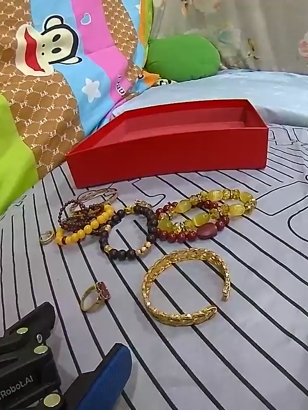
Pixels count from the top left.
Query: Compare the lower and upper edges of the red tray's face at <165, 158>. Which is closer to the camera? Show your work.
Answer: Normal (right, down, forward): x=-0.17, y=0.57, z=-0.81
Result: upper
